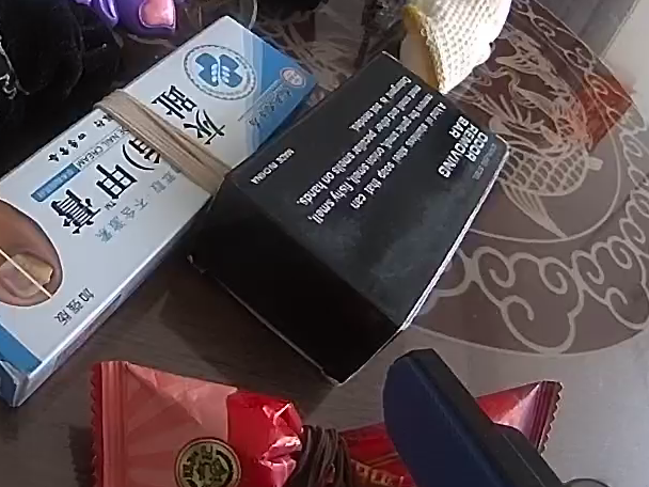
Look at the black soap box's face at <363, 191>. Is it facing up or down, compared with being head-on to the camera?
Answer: up
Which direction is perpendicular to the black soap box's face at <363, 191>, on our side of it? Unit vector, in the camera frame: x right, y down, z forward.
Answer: x=0.41, y=-0.57, z=-0.71
